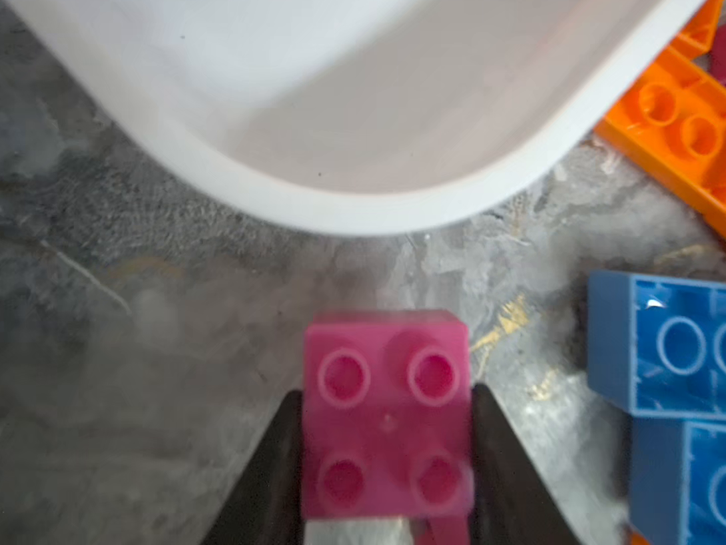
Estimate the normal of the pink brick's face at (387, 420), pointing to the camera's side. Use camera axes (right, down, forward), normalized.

(-0.02, 0.05, -1.00)

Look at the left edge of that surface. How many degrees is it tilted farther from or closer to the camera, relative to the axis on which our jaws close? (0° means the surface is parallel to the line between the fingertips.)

1 degree closer

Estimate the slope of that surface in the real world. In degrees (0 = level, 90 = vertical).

7 degrees

